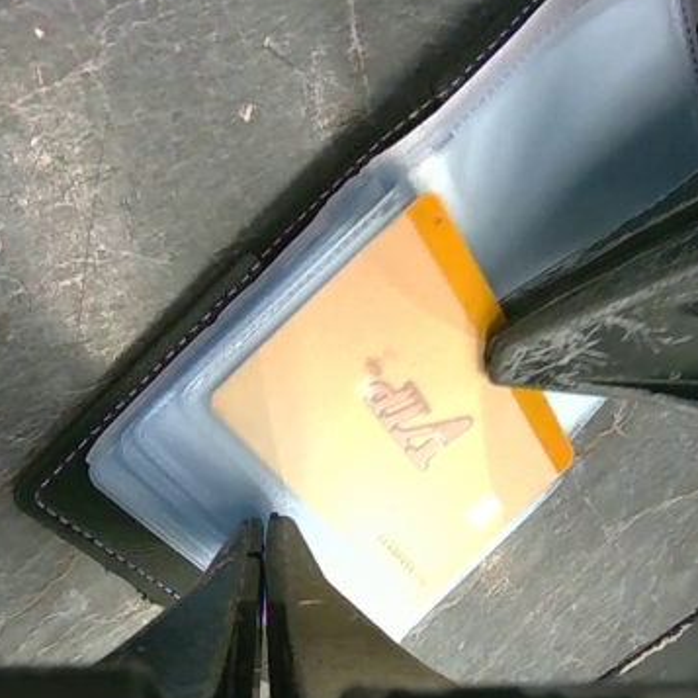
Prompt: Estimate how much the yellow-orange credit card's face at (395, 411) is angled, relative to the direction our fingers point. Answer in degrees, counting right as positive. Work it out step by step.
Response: Normal (right, down, forward): [0.52, 0.33, -0.79]
Fingers: [-0.07, -0.68, 0.73]
Result: 27

